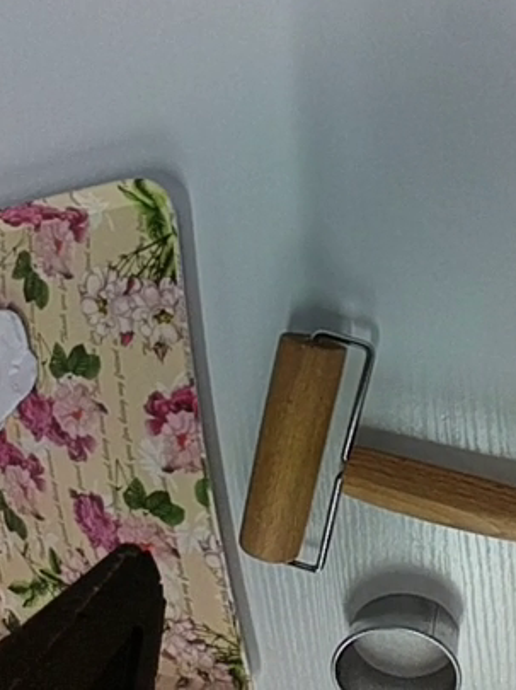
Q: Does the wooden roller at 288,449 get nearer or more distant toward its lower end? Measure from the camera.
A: More distant
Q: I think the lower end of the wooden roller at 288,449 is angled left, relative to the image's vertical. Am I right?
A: Yes
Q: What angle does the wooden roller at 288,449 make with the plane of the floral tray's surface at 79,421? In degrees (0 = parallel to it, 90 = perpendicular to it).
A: 1 degree
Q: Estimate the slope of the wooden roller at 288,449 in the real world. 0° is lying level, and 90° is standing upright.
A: 1 degree
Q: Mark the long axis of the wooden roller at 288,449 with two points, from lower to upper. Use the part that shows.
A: 268,561 and 310,337
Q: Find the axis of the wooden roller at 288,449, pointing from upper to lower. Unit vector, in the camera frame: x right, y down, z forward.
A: (-0.19, 0.97, 0.17)
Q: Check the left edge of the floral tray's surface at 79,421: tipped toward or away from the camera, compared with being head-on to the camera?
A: Away from the camera
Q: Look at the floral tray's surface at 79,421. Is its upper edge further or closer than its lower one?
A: Closer
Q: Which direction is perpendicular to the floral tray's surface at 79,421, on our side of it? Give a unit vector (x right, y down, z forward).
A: (-0.36, 0.10, -0.93)
